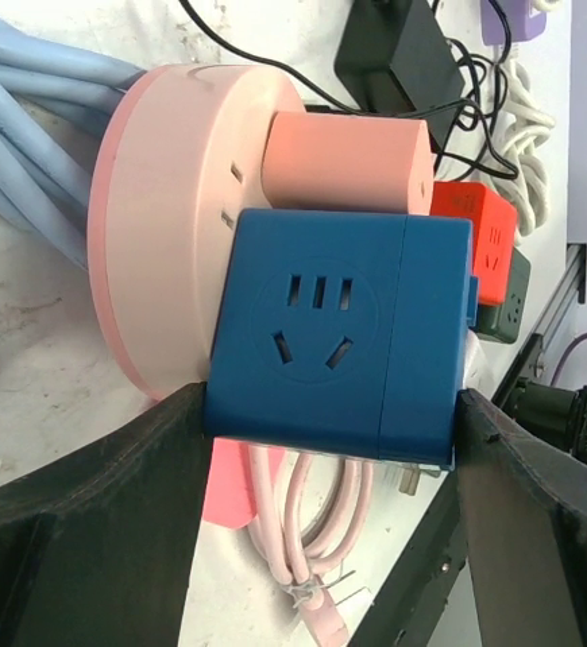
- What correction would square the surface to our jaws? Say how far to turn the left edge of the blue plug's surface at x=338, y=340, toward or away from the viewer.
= Turn it toward the viewer by 7 degrees.
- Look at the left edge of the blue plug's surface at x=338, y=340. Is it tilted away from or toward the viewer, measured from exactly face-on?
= Away.
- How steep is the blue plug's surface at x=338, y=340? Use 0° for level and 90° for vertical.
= 68 degrees.
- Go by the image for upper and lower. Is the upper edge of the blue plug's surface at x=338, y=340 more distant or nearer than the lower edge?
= More distant.
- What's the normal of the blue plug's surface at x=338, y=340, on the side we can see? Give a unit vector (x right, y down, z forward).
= x=-0.22, y=-0.18, z=-0.96
